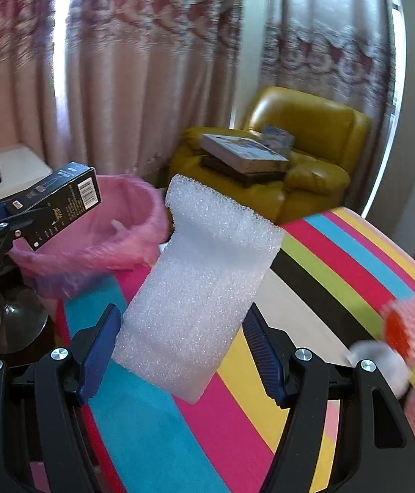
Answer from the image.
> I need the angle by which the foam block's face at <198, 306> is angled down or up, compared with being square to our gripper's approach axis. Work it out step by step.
Normal (right, down, forward): [-0.01, -0.21, -0.98]
Fingers: [-0.11, -0.24, 0.96]
Result: 26 deg up
